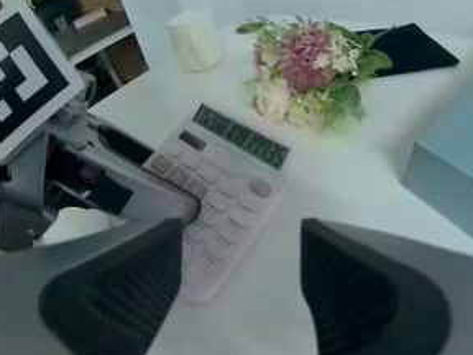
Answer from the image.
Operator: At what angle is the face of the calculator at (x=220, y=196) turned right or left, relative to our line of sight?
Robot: Left by 7°
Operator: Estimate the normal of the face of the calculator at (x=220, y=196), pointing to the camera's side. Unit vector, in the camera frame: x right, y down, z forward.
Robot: [-0.07, -0.16, -0.99]
